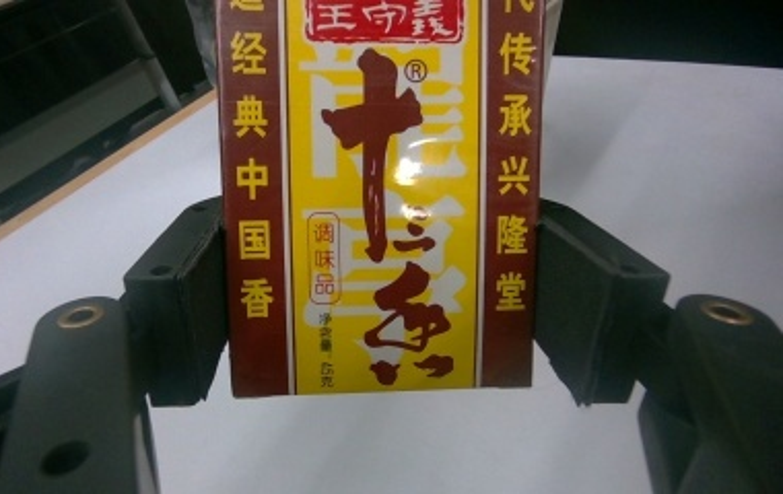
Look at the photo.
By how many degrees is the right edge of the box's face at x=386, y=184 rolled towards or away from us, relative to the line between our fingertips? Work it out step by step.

Normal (right, down, forward): [0.14, 0.07, -0.99]
Line between the fingertips: [0.99, 0.00, 0.10]
Result: away by 2 deg

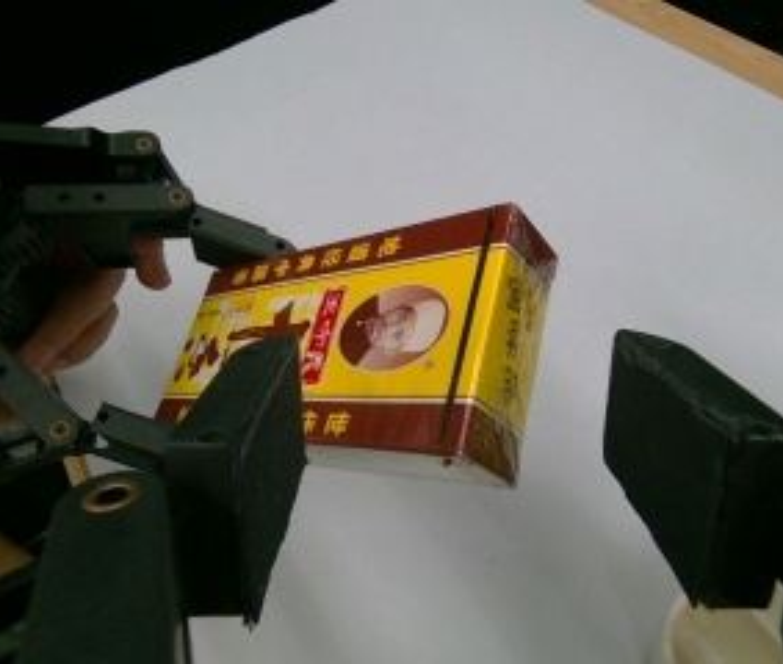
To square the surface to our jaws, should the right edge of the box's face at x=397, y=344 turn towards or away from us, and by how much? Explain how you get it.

Normal (right, down, forward): [-0.61, -0.41, -0.68]
Line between the fingertips: [1.00, 0.01, -0.02]
Result: turn it away from us by 37 deg

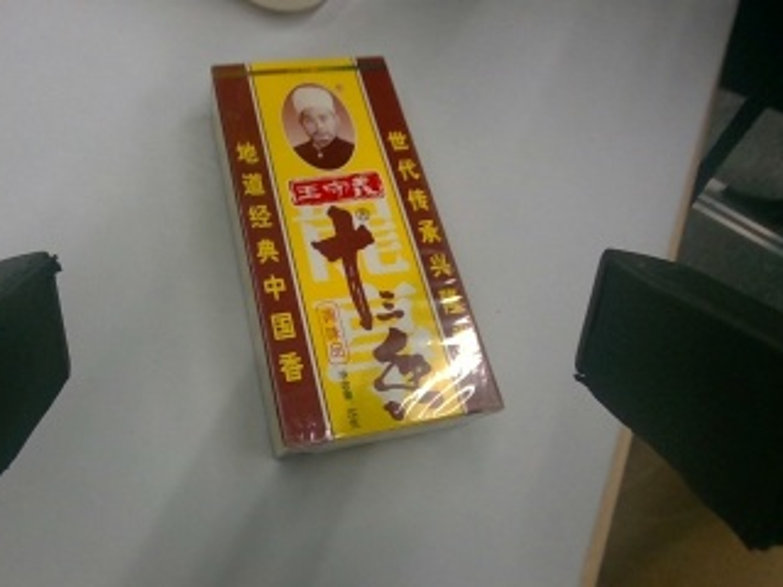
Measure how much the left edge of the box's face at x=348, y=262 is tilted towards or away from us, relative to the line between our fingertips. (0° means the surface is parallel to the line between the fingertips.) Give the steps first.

Normal (right, down, forward): [0.31, -0.38, -0.87]
Line between the fingertips: [0.98, 0.00, 0.19]
Result: towards by 8 deg

